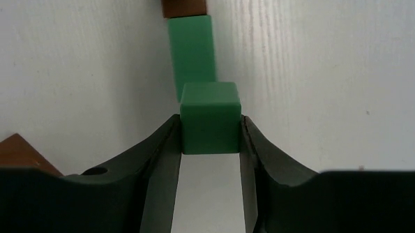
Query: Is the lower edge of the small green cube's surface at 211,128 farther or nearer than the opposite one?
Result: farther
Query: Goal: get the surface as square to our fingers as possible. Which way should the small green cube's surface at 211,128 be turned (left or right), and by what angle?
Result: turn it left by 7°
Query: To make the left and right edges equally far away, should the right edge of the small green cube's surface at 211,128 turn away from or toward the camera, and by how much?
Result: turn it toward the camera by 4°
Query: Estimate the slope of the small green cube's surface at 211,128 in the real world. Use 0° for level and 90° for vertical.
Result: 6°
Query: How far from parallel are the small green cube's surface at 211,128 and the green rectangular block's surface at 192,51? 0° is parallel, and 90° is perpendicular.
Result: 5°
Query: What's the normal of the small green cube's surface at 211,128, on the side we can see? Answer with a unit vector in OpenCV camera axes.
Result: (0.05, 0.42, -0.91)
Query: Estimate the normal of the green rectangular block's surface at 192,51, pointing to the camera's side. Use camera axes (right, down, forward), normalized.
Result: (-0.02, 0.37, -0.93)
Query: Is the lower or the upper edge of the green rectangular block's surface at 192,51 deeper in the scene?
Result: the lower edge
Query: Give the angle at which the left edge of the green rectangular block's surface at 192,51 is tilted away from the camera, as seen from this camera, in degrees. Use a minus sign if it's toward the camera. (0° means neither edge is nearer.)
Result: 5
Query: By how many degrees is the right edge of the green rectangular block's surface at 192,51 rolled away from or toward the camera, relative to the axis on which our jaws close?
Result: away from the camera by 2°
